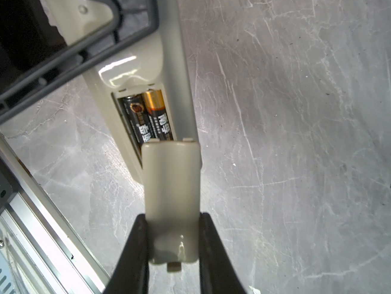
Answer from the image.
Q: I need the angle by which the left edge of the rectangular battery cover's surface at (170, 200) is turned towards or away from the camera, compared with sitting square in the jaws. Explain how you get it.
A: Normal (right, down, forward): [0.11, 0.28, -0.95]
Line between the fingertips: [1.00, -0.01, 0.09]
Result: towards by 1 deg
